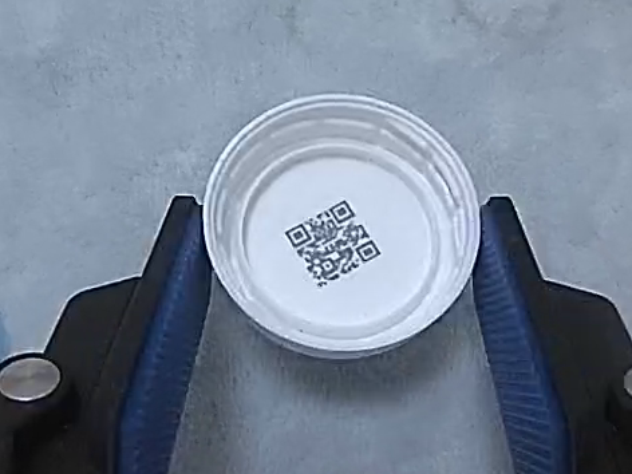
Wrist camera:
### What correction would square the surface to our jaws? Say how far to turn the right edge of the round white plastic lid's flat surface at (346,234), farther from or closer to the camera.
turn it 1° closer to the camera

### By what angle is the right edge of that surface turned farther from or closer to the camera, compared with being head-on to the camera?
2° farther

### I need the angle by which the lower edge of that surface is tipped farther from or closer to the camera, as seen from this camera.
15° closer

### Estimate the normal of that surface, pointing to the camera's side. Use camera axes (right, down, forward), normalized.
x=0.00, y=-0.26, z=-0.97

